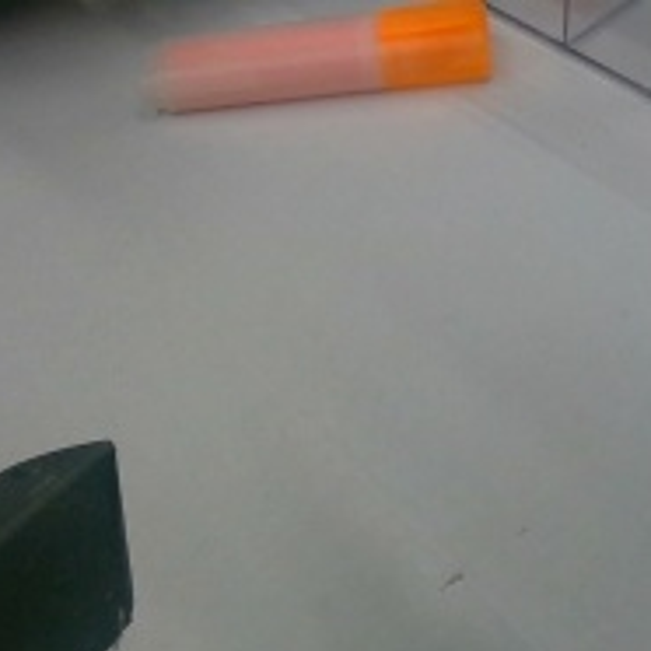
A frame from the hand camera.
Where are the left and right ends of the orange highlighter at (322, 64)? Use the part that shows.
(147, 75) and (491, 55)
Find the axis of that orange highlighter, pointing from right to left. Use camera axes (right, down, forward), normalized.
[-0.97, 0.03, 0.23]
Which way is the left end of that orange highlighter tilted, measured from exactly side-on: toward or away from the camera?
away from the camera
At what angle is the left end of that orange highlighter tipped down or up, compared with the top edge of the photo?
3 deg down
